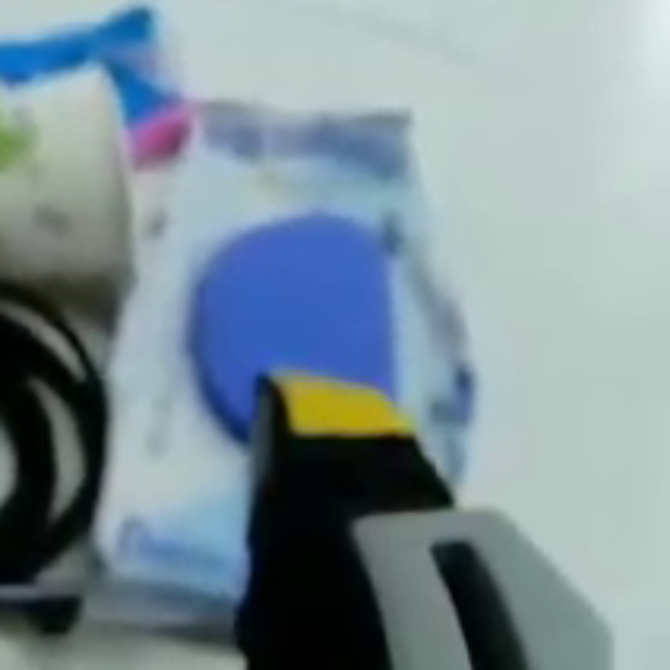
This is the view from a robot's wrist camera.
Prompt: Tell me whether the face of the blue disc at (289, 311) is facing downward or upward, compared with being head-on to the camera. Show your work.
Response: Normal (right, down, forward): x=0.37, y=-0.59, z=-0.72
Result: Upward.

